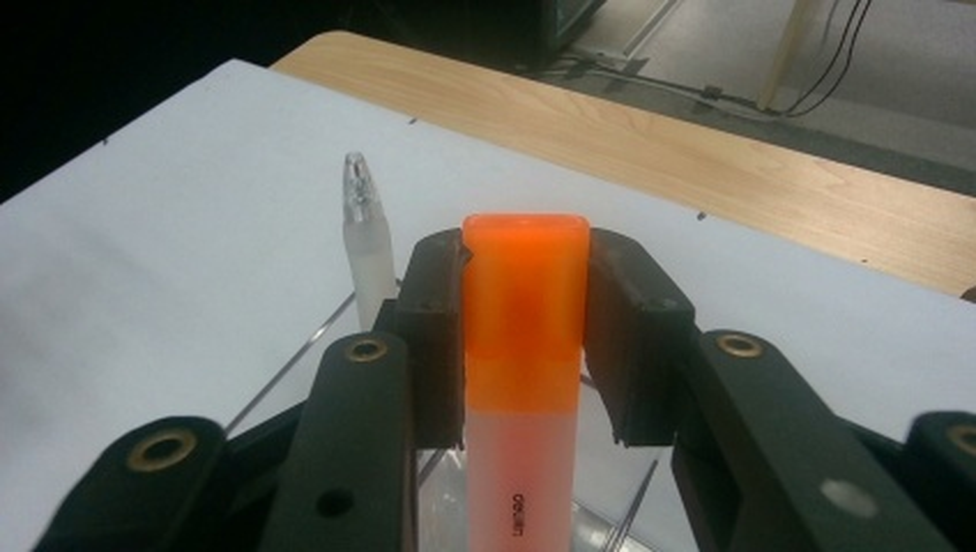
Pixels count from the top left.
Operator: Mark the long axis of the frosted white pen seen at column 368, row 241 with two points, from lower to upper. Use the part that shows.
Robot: column 380, row 328 and column 355, row 152
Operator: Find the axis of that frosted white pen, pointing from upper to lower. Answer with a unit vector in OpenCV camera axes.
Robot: x=0.06, y=0.94, z=0.33
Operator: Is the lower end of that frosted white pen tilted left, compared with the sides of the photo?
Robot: No.
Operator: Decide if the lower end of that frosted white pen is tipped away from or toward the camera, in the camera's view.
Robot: Away.
